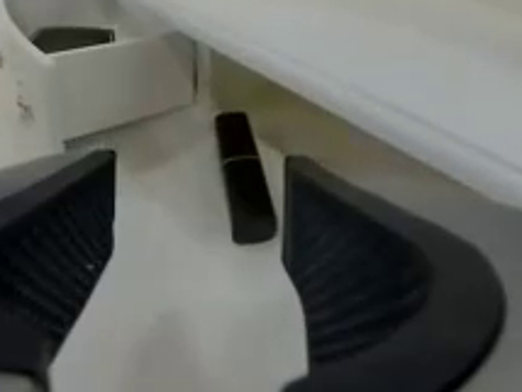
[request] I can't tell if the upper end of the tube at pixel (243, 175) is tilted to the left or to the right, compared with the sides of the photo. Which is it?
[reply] to the left
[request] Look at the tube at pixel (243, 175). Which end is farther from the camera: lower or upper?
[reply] the upper end
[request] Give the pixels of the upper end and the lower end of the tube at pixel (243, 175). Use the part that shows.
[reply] (229, 111) and (258, 242)
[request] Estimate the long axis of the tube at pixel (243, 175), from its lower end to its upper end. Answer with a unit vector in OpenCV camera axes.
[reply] [-0.21, -0.82, 0.54]
